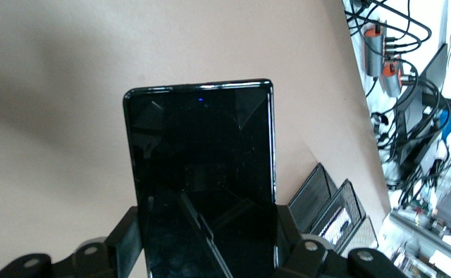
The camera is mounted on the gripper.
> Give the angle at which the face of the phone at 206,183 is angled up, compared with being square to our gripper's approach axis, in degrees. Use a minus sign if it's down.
-5
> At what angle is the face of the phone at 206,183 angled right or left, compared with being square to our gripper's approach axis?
4° right
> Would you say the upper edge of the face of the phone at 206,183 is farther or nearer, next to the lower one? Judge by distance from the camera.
nearer
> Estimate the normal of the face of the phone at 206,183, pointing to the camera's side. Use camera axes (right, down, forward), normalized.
[0.07, 0.27, -0.96]
